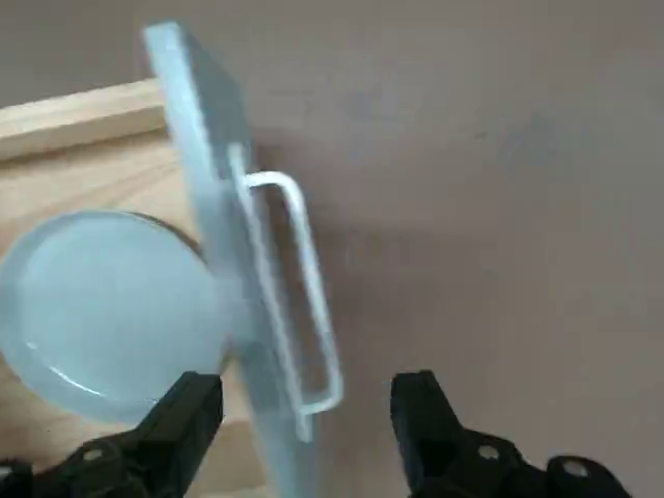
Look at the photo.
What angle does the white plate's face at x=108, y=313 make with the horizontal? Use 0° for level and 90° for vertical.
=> 2 degrees
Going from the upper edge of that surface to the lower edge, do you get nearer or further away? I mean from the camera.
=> Further away
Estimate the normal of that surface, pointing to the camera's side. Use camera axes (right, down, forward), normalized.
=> [-0.01, 0.20, -0.98]
